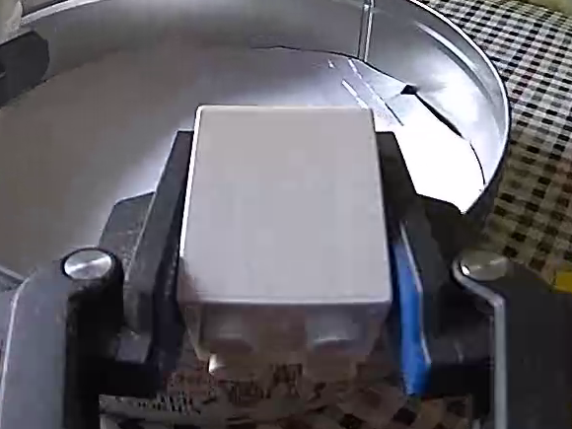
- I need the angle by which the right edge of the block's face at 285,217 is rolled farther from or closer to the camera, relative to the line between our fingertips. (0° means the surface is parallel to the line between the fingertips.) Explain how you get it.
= Normal (right, down, forward): (-0.02, -0.53, -0.85)
Line between the fingertips: (1.00, 0.00, 0.01)
Result: 2° closer
